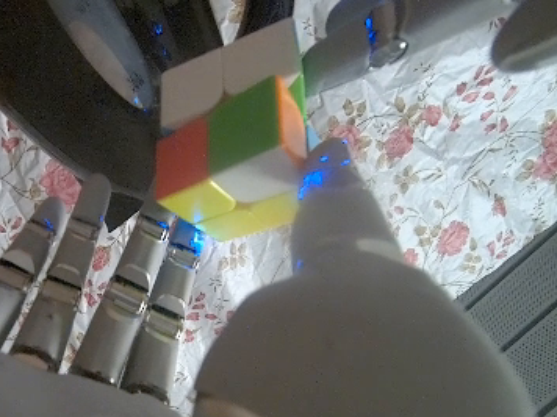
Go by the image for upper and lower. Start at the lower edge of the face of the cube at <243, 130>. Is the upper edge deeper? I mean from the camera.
yes
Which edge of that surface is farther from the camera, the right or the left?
left
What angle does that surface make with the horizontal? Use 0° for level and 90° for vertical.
37 deg
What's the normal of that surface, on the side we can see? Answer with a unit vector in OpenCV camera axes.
[-0.32, -0.39, -0.86]
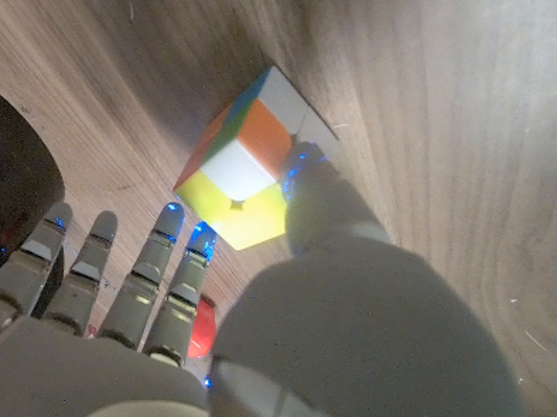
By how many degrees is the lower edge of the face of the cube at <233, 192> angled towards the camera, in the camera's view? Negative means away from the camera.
-42
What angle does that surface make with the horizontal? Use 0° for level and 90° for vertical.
3 deg
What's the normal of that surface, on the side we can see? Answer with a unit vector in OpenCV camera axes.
[-0.20, 0.67, -0.71]
